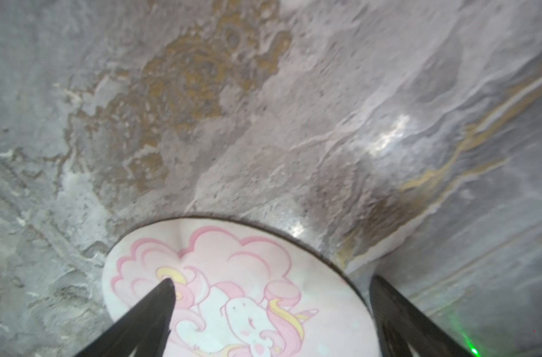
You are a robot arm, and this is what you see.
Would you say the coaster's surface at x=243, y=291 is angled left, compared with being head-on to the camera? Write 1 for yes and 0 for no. 1
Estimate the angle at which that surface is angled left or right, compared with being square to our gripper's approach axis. Left by 9°.
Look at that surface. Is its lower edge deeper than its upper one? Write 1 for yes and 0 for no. 1
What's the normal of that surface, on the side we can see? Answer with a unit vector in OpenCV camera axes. x=-0.19, y=0.43, z=-0.88
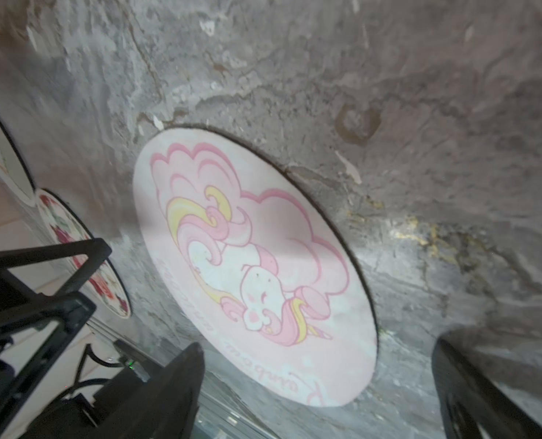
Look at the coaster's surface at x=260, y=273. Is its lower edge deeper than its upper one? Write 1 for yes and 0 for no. 1
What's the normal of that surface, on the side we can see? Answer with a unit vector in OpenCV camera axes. x=-0.62, y=0.44, z=-0.65
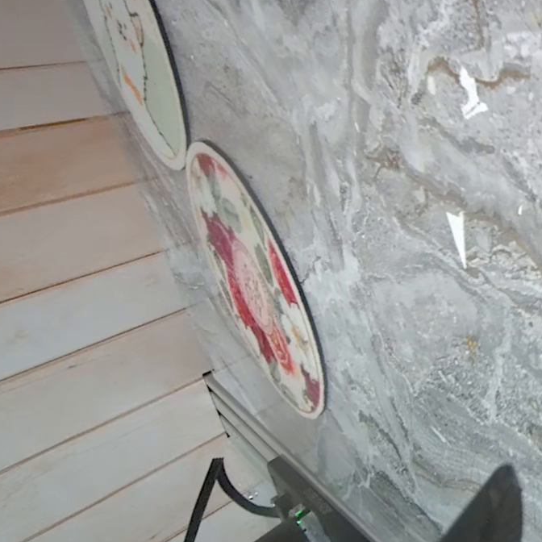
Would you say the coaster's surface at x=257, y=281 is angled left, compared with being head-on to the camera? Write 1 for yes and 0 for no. 1
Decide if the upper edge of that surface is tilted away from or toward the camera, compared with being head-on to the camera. Toward the camera.
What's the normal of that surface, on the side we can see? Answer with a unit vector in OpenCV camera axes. x=-0.91, y=0.36, z=-0.21
